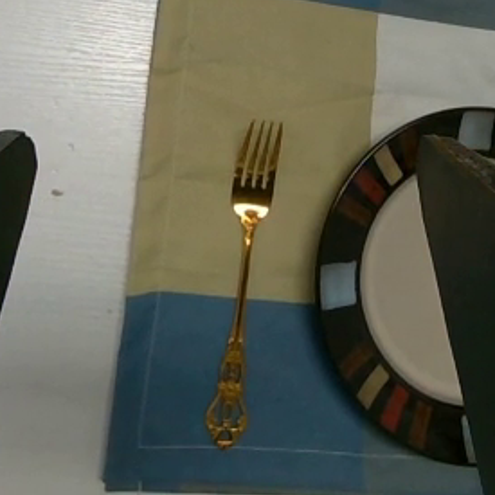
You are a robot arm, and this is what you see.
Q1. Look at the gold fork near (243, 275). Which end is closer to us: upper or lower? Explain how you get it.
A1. Ends: lower (224, 449); upper (260, 120)
Axis, upper to lower (right, down, forward): (-0.11, 0.99, 0.11)
Result: upper

